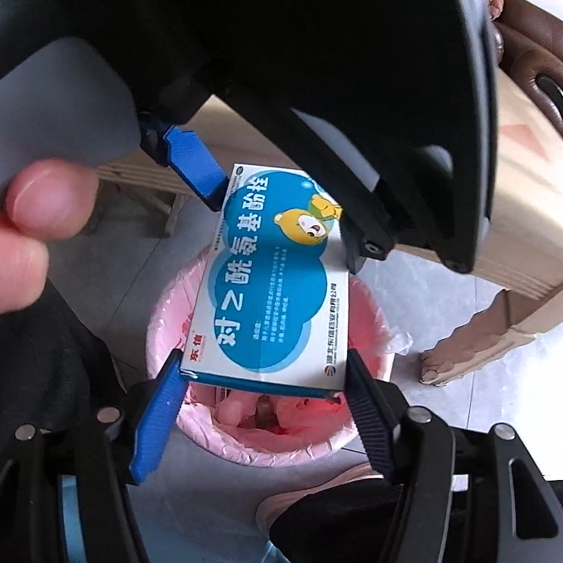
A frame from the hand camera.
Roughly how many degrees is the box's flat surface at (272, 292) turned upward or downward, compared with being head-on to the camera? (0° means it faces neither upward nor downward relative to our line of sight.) up by 24 degrees
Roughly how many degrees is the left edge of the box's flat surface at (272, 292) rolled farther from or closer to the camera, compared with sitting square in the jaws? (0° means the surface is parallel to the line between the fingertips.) closer by 1 degree
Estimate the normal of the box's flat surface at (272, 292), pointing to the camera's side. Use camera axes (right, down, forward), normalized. (0.07, -0.44, -0.90)
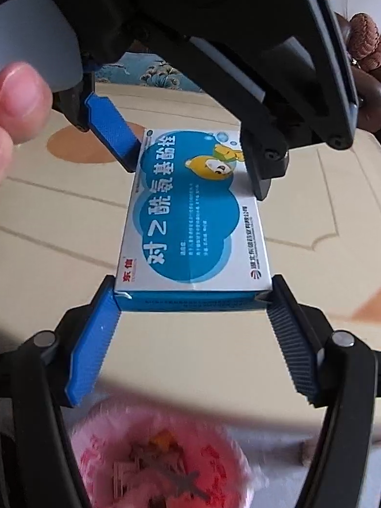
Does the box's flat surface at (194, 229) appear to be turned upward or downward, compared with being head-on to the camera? up
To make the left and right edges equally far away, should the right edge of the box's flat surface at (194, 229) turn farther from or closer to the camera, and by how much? turn it closer to the camera by 1 degree
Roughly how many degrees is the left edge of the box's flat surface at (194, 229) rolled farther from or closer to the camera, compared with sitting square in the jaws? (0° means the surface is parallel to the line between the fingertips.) closer by 1 degree
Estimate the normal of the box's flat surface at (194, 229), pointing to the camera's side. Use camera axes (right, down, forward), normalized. (0.01, -0.55, -0.84)
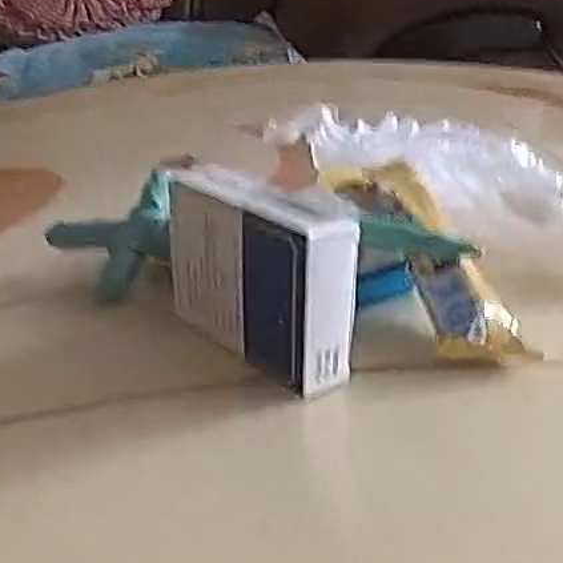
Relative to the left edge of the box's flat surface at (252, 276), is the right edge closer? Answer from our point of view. yes
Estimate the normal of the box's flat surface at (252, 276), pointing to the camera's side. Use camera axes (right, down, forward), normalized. (-0.81, 0.23, -0.54)
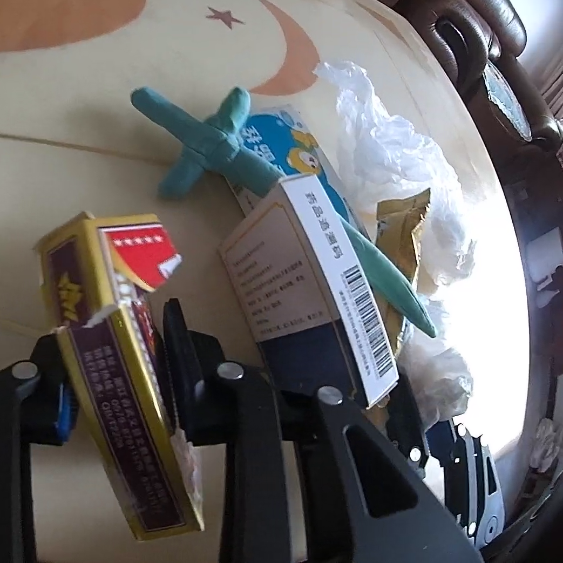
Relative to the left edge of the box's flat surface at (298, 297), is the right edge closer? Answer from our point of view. yes
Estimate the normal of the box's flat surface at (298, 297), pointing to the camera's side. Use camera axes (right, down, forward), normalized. (-0.74, 0.31, -0.60)
